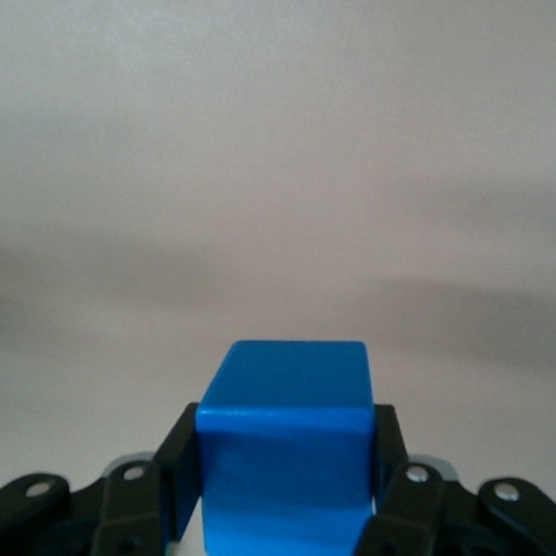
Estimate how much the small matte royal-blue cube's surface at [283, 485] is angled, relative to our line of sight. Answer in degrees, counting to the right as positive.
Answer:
-7
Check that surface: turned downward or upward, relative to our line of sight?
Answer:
Down
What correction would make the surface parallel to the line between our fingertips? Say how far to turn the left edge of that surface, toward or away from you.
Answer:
Turn it 2 degrees toward me
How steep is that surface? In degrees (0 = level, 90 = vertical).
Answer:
11 degrees
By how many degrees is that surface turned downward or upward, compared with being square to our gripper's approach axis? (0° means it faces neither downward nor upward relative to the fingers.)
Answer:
1 degree down
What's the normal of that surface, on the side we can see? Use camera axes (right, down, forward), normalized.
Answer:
x=-0.13, y=0.18, z=-0.98
